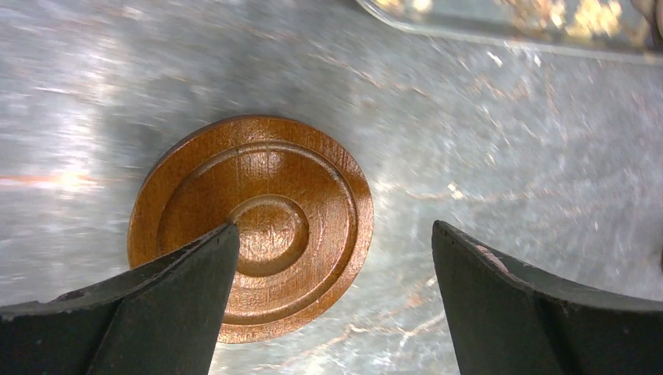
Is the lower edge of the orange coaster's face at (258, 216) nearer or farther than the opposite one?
Farther
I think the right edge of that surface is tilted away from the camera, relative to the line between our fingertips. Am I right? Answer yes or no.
Yes
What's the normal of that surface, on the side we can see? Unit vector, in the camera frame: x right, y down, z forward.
[0.31, 0.26, -0.92]
